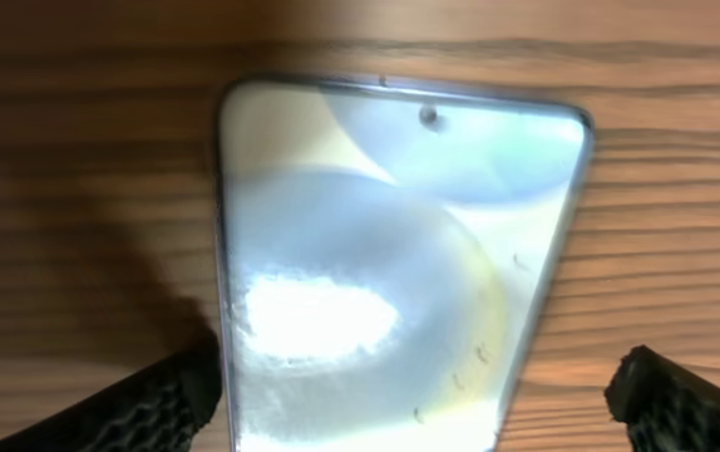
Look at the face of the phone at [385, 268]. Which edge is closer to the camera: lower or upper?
Upper.
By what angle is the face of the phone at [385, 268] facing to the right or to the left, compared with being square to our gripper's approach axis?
Right by 15°.
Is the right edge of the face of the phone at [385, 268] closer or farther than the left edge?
Farther.
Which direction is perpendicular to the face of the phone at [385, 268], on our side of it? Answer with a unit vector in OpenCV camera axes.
[0.18, 0.42, -0.89]
